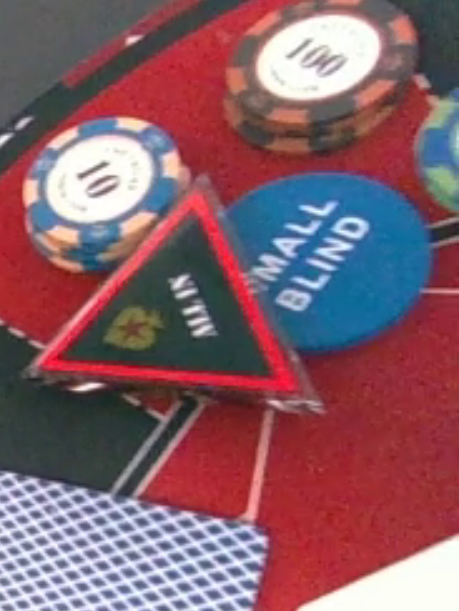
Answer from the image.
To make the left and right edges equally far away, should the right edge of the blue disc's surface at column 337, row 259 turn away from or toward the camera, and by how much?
turn it away from the camera by 1 deg

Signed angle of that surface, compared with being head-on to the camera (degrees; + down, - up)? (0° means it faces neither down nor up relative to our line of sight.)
-28

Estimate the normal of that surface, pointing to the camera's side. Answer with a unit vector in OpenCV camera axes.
[-0.08, -0.43, -0.90]

